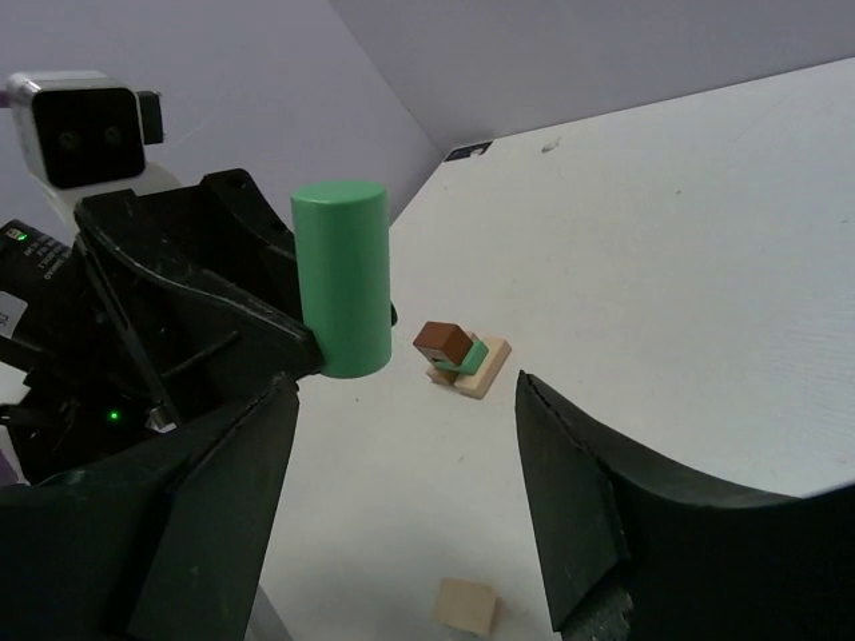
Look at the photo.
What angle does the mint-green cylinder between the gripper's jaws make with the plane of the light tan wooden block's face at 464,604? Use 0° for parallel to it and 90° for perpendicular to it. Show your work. Ends: upper 332,181; lower 355,377
Axis, lower to upper (right, down, forward): [-0.04, -0.91, -0.42]
Other normal: [-0.57, -0.64, -0.52]
Result: 55°
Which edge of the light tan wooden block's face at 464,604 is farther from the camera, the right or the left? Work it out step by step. Normal (right, down, forward): [-0.57, -0.64, -0.52]
Result: left
